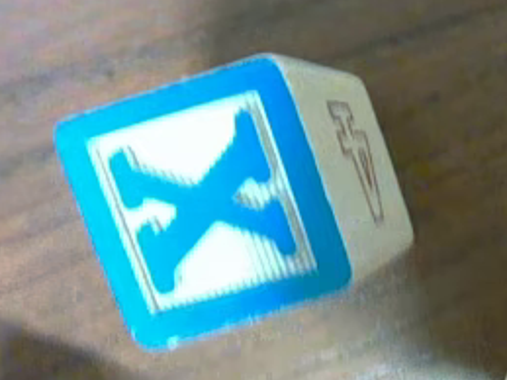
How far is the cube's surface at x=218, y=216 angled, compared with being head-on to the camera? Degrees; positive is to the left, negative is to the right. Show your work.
Normal (right, down, forward): x=-0.46, y=0.09, z=-0.89
Result: 30
